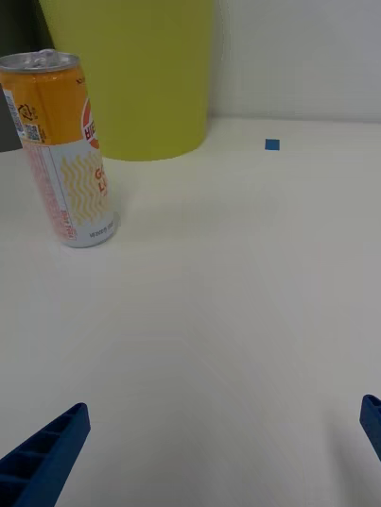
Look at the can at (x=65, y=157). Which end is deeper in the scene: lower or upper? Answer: Lower
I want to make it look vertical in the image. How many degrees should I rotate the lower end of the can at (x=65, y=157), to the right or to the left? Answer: Turn it 16° left
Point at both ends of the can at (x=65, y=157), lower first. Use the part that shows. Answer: (x=89, y=246) and (x=34, y=50)
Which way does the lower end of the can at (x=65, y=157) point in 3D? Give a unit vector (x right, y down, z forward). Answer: x=0.04, y=0.81, z=0.59
